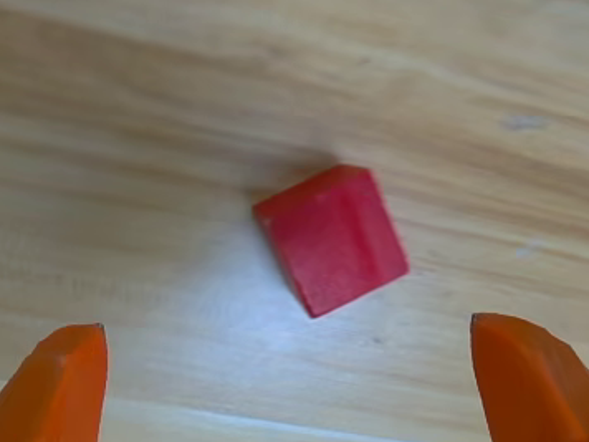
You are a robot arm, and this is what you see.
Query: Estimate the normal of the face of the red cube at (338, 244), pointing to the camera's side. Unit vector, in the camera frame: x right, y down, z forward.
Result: (0.20, 0.11, -0.97)
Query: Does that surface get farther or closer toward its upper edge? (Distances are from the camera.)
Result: closer
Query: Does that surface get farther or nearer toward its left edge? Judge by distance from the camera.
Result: nearer
